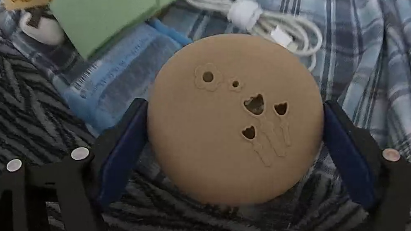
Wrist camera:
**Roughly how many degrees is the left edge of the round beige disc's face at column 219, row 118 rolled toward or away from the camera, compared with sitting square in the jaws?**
0°.

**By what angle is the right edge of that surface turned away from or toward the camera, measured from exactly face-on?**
Toward by 2°.

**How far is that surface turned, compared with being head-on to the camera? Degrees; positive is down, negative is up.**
-11

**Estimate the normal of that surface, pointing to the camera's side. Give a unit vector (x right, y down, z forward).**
[-0.09, -0.20, -0.98]

